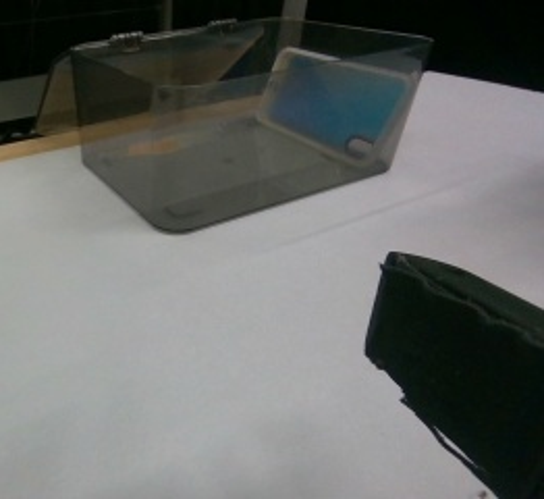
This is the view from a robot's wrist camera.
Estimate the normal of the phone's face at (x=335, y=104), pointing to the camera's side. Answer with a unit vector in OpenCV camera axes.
x=0.65, y=0.51, z=-0.56
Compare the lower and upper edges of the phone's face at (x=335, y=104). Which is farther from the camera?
The lower edge.
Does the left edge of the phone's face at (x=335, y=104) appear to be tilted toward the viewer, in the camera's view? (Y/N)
Y
